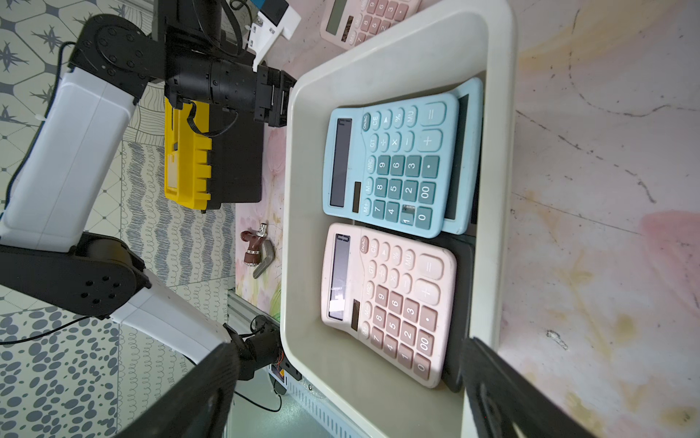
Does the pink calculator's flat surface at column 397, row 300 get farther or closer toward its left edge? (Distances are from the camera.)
Farther.
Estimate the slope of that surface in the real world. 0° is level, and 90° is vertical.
1°.
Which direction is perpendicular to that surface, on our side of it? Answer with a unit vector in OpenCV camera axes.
(-0.68, 0.02, -0.73)
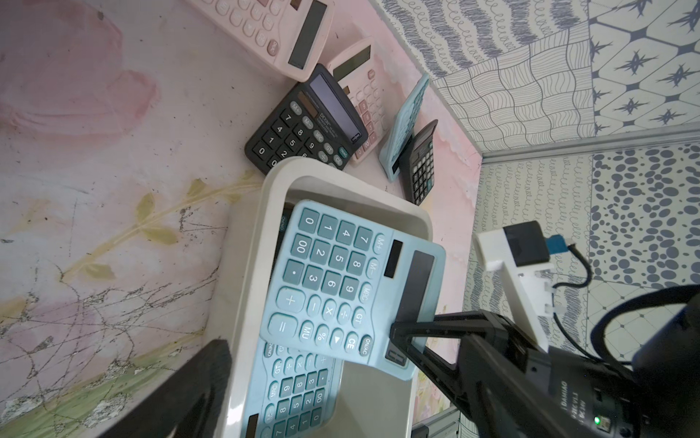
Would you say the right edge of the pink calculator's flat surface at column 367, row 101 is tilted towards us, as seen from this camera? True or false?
False.
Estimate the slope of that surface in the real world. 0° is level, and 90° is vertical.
8°.
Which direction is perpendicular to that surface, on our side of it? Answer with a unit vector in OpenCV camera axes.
(0.75, 0.14, -0.65)
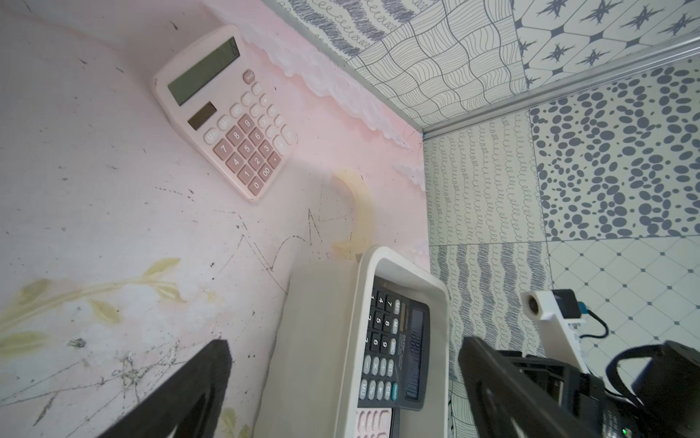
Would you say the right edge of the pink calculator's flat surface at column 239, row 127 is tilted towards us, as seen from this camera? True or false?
False.
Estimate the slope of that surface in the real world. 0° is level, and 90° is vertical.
8°.
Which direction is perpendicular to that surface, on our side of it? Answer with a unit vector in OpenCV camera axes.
(0.84, -0.01, -0.54)
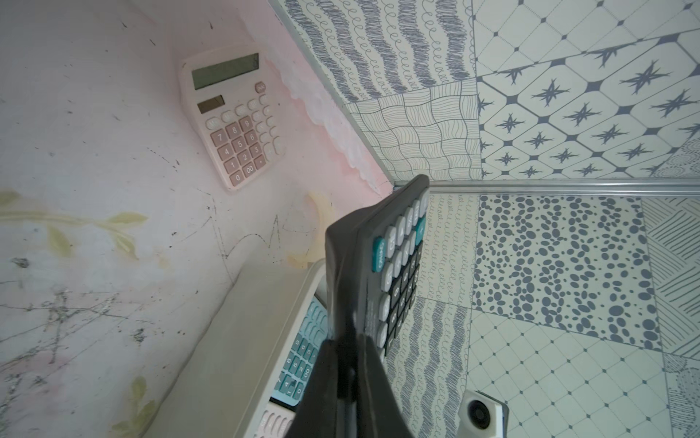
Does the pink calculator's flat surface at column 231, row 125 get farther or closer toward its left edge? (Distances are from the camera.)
Closer.
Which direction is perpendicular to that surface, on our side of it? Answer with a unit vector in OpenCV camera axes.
(0.89, 0.17, -0.43)
